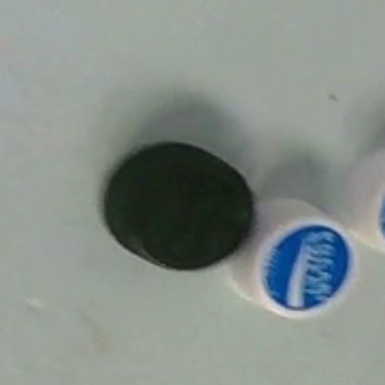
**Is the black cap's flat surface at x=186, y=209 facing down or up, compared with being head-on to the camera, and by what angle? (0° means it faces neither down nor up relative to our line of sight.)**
Down by 12°

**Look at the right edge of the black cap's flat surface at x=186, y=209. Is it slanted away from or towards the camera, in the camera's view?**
Away from the camera

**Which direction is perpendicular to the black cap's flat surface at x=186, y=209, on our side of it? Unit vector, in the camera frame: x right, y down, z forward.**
[0.44, 0.18, -0.88]

